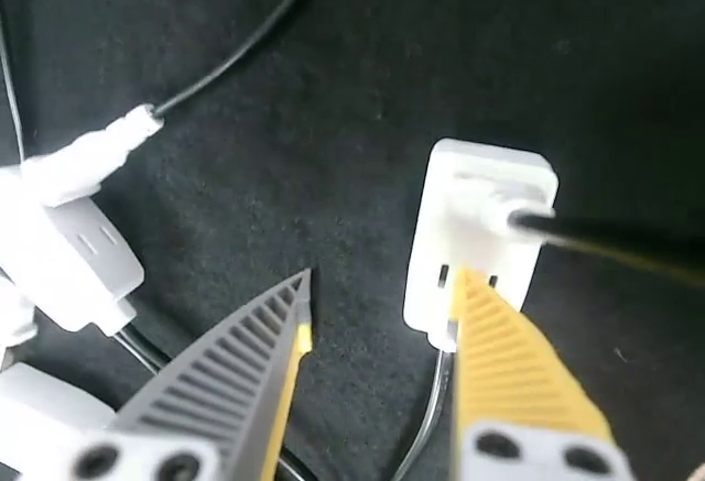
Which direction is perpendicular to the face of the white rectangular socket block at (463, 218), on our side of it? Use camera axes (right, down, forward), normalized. [-0.39, 0.25, -0.89]
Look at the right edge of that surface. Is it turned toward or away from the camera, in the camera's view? Toward the camera
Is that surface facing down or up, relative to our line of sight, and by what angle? Down by 12°
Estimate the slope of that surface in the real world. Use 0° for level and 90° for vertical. 11°
